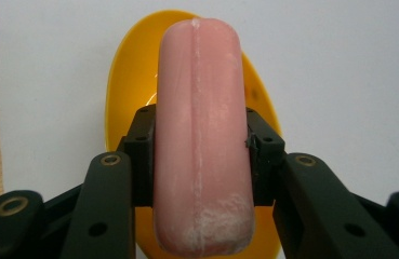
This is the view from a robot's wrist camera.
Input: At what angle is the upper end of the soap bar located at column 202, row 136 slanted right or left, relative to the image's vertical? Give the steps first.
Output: Ends: upper column 196, row 18; lower column 207, row 258
Result: Left by 3 degrees.
